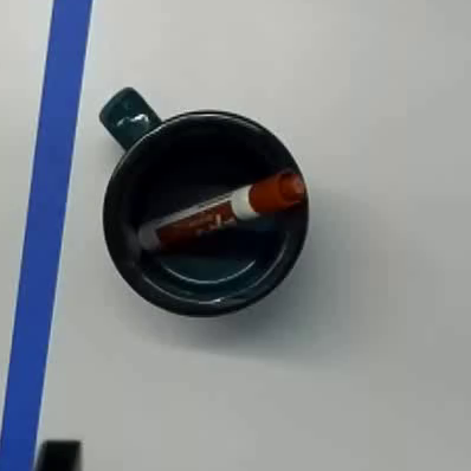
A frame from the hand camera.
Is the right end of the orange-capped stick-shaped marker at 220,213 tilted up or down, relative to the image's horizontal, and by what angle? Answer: Up by 20°
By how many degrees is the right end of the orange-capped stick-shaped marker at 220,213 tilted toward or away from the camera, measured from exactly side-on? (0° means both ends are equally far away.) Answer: Toward by 36°
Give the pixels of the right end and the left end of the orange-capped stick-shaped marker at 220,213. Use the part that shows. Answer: 304,182 and 139,243
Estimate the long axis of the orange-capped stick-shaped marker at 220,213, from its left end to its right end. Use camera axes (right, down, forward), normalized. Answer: x=0.78, y=-0.26, z=-0.58
